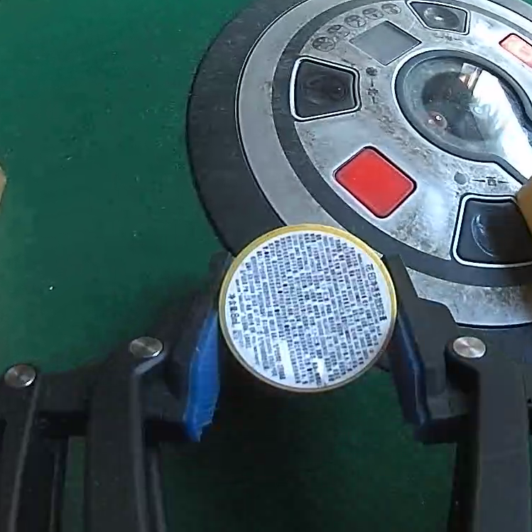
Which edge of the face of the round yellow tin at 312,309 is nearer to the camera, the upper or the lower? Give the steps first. Normal (right, down, forward): (-0.06, -0.40, -0.92)
Result: Lower.
